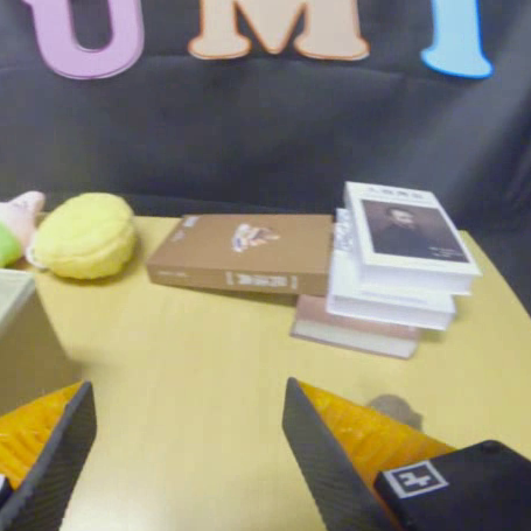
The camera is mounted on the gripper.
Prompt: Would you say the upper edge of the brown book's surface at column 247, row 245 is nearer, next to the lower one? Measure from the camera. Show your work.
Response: Normal (right, down, forward): [-0.08, -0.80, -0.60]
Result: no

